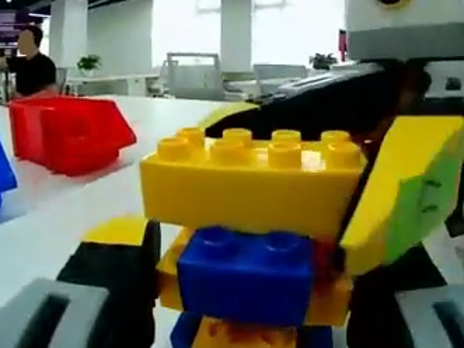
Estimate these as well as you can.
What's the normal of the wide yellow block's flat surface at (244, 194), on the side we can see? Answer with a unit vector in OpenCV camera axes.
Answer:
[-0.24, 0.34, -0.91]
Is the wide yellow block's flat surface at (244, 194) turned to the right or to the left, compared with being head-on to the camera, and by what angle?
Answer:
13° left
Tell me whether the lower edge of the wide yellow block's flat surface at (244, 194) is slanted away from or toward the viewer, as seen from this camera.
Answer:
away
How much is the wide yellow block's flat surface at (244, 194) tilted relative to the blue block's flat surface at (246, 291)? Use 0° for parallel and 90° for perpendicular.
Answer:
1°
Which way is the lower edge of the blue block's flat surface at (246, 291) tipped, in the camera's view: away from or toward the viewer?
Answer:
away
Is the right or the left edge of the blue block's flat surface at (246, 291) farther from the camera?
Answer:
left
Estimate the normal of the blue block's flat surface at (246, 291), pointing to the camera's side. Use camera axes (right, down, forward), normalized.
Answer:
[-0.23, 0.34, -0.91]
